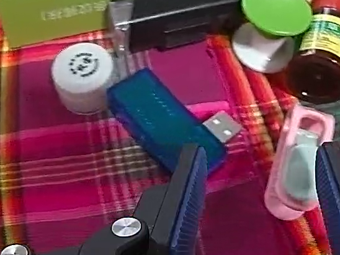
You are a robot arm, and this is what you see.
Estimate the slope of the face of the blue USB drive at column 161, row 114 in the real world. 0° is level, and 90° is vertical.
2 deg.

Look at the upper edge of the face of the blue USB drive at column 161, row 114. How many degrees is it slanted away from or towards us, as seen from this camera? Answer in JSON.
{"direction": "away", "degrees": 30}

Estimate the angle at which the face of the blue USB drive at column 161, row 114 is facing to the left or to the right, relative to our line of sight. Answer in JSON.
{"direction": "right", "degrees": 1}

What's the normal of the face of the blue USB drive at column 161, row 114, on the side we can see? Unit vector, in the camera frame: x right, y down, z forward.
x=0.04, y=-0.47, z=-0.88

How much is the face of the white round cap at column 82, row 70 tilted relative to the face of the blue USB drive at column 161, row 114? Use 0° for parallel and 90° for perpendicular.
2 deg.

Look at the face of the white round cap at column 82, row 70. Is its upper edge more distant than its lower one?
Yes.

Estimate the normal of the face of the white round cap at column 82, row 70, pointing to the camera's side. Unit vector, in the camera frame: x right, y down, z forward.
x=0.01, y=-0.46, z=-0.89

